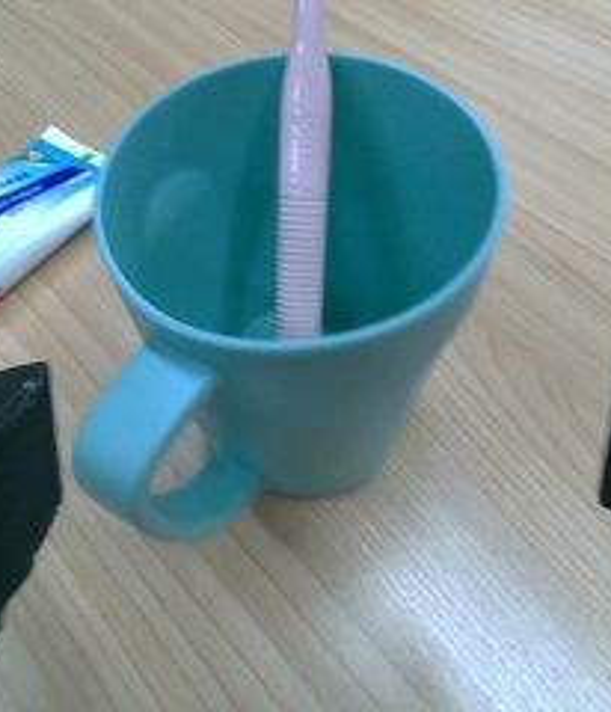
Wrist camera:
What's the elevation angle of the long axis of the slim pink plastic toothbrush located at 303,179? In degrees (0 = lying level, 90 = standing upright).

41 degrees

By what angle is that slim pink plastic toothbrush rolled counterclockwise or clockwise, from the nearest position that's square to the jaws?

1 degree clockwise

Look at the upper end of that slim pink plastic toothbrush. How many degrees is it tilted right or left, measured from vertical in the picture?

1 degree right

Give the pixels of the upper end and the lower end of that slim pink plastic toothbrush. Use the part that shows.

307,1 and 299,337

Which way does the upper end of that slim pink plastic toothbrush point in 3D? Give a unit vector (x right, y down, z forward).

[0.03, -0.99, -0.16]

